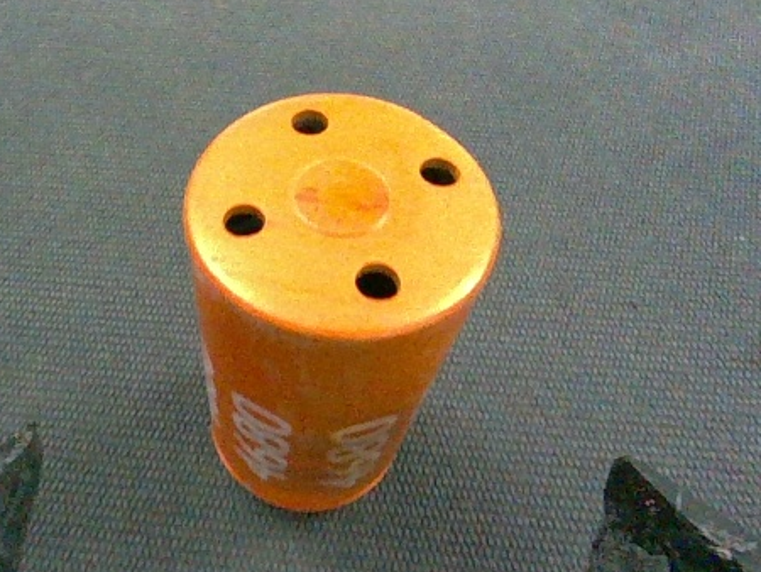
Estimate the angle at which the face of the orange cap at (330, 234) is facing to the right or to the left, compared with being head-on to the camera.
To the right by 12 degrees
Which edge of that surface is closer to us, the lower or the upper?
The lower edge
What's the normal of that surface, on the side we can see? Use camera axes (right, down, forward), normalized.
(0.23, -0.54, -0.81)
